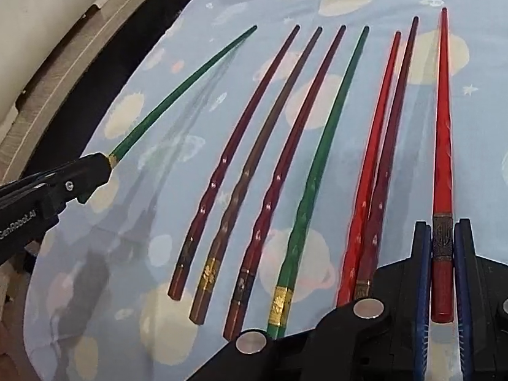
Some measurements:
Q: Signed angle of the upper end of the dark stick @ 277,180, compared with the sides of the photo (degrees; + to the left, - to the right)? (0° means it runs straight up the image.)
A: -20
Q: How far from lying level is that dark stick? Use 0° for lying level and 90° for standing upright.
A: 0 degrees
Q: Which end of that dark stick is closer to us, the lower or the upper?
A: lower
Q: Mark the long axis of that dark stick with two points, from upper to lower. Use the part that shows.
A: 344,25 and 229,340
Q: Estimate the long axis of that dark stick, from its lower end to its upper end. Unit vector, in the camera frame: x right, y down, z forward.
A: (0.35, -0.86, 0.36)
